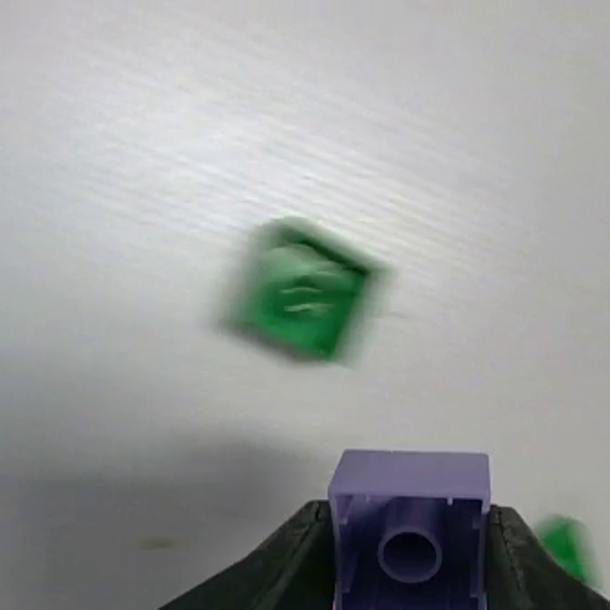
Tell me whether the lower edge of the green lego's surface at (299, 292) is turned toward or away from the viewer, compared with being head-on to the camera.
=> away
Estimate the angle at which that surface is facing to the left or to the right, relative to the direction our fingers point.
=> right by 29°
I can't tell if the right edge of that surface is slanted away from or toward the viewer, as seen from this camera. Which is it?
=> away
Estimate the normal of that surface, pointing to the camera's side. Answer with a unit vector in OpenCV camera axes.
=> (0.29, 0.23, -0.93)
